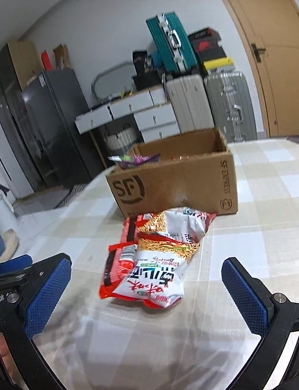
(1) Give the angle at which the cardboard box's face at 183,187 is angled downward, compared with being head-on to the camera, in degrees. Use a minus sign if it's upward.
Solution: 30
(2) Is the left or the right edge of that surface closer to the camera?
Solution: Right
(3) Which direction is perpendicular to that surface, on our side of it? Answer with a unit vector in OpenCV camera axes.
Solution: x=-0.28, y=0.53, z=-0.81
